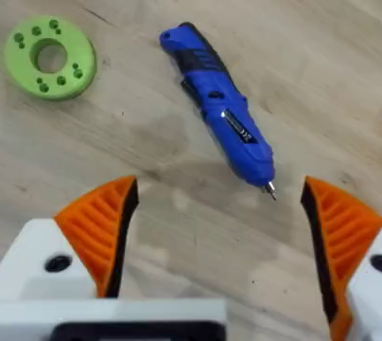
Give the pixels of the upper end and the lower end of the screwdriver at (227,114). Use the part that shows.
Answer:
(178,23) and (274,200)
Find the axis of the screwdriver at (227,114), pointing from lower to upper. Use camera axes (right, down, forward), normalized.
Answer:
(-0.49, -0.87, -0.04)
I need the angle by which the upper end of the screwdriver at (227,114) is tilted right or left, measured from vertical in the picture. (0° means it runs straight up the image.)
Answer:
29° left
